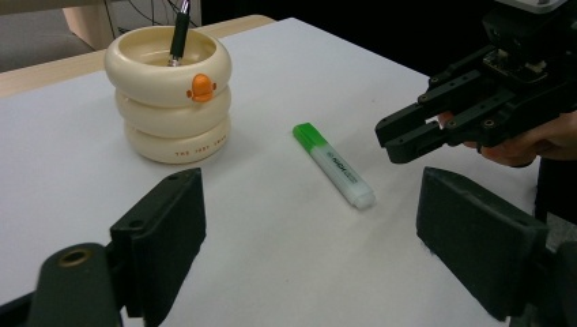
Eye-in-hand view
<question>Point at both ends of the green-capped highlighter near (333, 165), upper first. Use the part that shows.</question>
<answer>(298, 124) and (369, 208)</answer>
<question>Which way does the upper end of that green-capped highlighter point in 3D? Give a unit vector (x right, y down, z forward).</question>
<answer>(-0.47, -0.65, 0.59)</answer>
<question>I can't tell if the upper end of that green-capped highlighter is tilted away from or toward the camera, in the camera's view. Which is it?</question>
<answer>away</answer>
